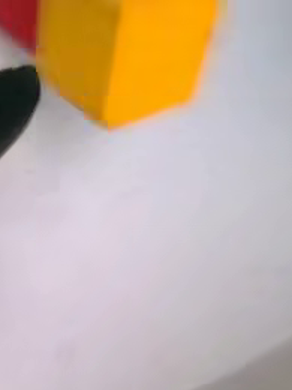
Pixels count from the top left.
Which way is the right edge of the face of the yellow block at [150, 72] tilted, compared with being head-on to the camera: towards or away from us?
away

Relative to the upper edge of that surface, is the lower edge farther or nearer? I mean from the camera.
farther

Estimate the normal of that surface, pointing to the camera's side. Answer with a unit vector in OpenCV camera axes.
x=0.60, y=0.55, z=-0.58

